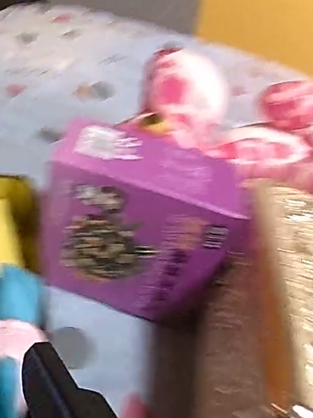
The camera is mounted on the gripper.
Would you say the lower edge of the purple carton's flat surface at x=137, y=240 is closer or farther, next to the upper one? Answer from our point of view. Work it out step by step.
Normal (right, down, forward): [-0.08, 0.56, -0.82]
Result: farther
